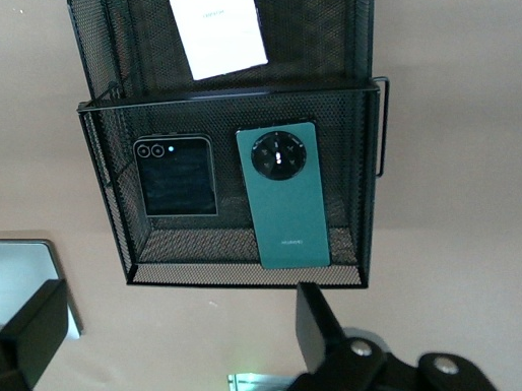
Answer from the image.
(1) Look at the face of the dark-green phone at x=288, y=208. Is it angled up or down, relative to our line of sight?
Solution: Down.
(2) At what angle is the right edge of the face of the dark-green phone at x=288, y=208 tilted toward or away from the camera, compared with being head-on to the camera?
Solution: 1° toward.
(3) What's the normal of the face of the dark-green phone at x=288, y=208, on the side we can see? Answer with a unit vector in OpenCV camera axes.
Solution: (-0.07, 0.54, -0.84)
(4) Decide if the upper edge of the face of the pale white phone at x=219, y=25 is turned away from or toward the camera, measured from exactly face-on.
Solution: Toward.
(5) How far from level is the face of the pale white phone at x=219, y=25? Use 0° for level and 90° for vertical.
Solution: 3°.
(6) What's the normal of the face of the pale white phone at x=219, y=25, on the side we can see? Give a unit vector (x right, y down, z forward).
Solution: (0.00, 0.54, -0.84)
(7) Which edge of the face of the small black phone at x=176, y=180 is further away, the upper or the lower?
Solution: Lower.
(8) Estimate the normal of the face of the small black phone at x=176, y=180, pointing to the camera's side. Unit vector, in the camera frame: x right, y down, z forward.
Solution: (-0.04, 0.51, -0.86)
